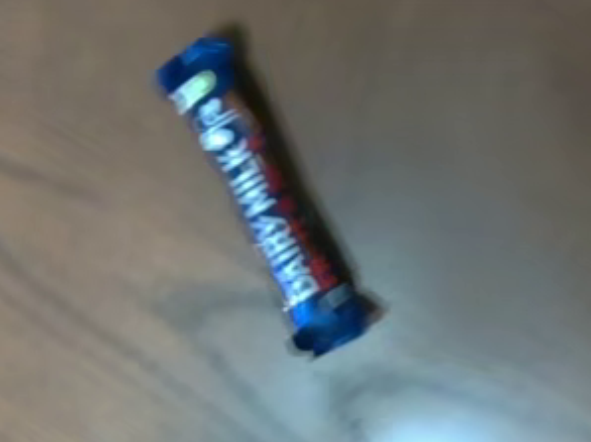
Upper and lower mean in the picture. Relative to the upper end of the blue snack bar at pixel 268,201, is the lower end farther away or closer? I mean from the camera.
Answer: closer
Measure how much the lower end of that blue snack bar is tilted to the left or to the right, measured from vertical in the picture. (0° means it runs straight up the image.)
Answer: 28 degrees right
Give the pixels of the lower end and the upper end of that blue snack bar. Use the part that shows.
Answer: 345,343 and 184,48
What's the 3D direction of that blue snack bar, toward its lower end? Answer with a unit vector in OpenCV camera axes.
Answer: x=0.48, y=0.87, z=-0.09
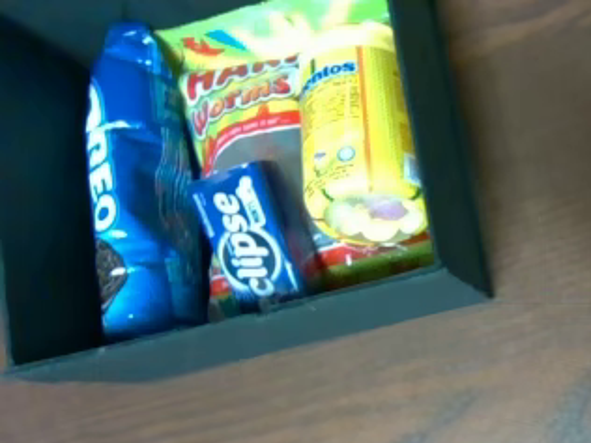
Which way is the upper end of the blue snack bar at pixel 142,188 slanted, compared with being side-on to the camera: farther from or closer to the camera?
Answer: farther
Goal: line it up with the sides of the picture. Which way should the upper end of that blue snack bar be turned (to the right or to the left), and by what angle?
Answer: turn it 6 degrees right
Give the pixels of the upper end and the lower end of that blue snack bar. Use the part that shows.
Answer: 125,22 and 157,338
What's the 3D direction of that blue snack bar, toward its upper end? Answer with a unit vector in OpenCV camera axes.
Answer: x=-0.09, y=-0.92, z=0.39
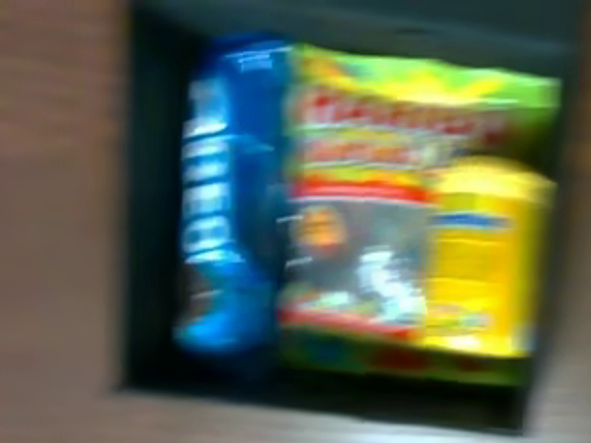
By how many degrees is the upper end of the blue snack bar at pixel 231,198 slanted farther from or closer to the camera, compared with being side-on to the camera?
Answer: 5 degrees farther
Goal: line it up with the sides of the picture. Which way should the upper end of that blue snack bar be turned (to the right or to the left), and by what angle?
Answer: turn it 3 degrees left
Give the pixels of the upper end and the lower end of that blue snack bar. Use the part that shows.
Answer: 239,30 and 224,355
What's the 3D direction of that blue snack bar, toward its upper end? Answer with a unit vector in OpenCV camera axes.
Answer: x=0.08, y=-0.99, z=0.07
